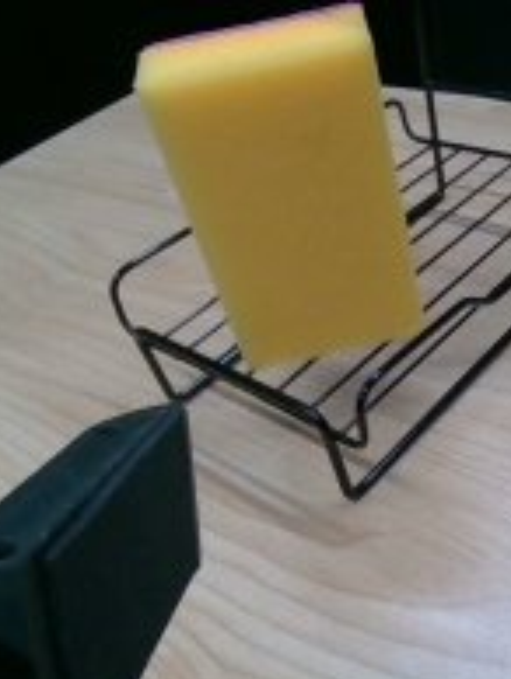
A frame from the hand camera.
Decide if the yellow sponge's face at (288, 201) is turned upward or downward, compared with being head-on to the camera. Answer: down
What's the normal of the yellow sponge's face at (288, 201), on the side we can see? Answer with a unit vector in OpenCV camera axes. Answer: (-0.02, 0.57, -0.82)
